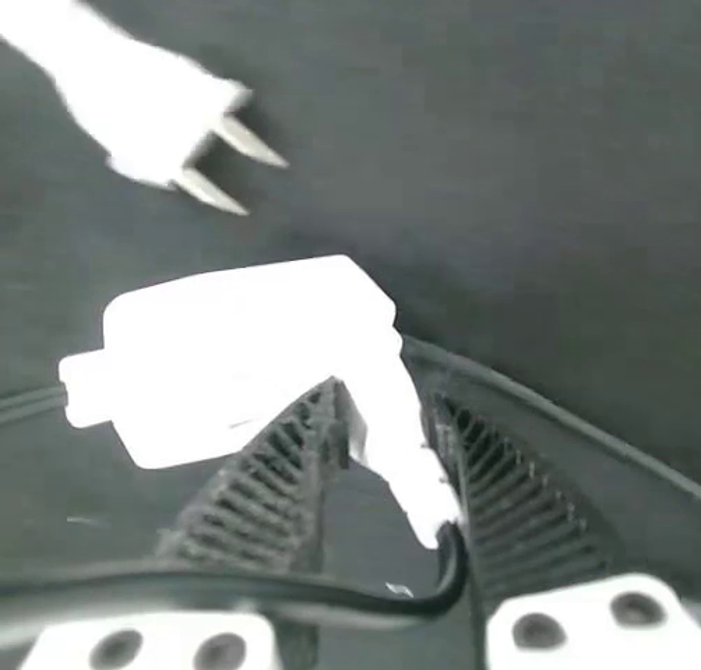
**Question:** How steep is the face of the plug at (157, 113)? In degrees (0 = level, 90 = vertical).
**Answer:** 4°

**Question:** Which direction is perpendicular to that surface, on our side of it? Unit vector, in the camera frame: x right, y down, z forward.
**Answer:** x=-0.03, y=0.35, z=-0.94

